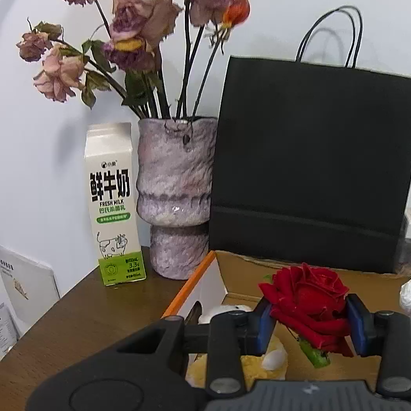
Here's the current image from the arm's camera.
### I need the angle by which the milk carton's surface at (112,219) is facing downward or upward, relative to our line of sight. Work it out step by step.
Normal (right, down, forward): (0.28, 0.28, -0.92)
Result: Down by 19°

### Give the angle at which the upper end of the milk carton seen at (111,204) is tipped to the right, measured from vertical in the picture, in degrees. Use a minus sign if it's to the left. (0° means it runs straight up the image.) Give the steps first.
Ends: upper (108,123); lower (124,283)
Result: -6

